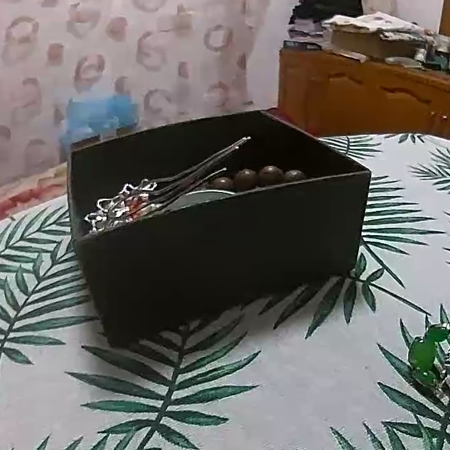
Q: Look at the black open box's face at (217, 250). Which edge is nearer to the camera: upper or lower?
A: Upper
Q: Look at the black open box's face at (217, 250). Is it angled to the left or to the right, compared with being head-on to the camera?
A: Right
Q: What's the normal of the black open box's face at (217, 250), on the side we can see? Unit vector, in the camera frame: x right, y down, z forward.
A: x=0.35, y=0.46, z=-0.82
